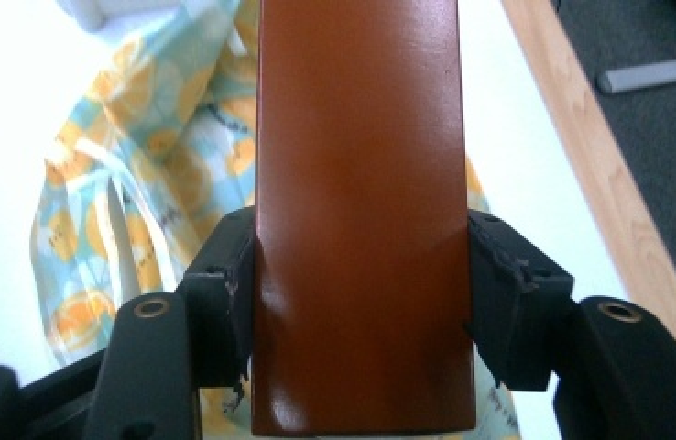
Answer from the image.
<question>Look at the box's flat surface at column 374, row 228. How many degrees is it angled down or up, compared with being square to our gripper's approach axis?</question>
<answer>26° up</answer>
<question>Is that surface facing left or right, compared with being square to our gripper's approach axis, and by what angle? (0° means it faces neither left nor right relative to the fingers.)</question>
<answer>1° right</answer>
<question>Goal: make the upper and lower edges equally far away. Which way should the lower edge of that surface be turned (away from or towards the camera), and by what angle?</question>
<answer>Turn it 7° away from the camera</answer>
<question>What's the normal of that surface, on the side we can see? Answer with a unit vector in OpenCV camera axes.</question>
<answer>x=0.07, y=-0.13, z=-0.99</answer>
